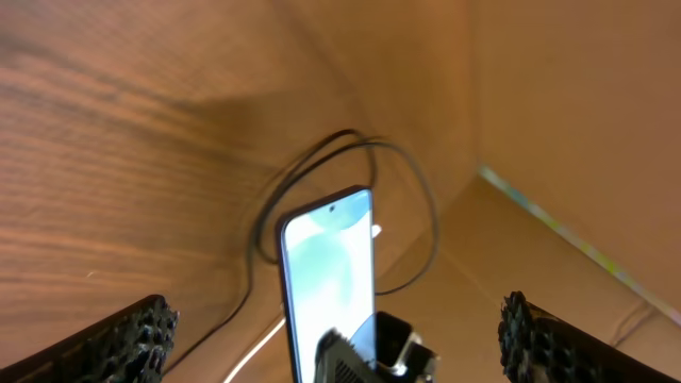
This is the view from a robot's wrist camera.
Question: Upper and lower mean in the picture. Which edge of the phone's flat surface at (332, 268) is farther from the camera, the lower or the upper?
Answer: The lower edge.

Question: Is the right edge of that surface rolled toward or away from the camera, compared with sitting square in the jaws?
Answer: Away from the camera.

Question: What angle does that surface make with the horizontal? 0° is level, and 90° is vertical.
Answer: 28 degrees.

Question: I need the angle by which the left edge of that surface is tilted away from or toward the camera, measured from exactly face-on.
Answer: Toward the camera by 47 degrees.

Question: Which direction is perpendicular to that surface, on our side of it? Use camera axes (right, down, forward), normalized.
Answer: x=0.69, y=0.21, z=-0.69

